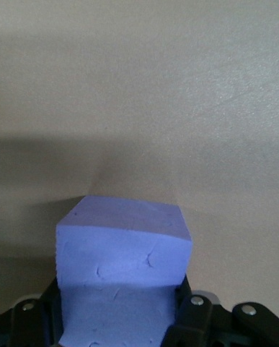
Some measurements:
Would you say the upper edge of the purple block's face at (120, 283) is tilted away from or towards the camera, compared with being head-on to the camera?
Towards
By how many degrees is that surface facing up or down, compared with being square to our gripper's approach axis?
1 deg down
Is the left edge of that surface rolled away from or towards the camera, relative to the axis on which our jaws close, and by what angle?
1 deg away
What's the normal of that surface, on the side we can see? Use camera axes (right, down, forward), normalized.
x=-0.02, y=0.12, z=-0.99
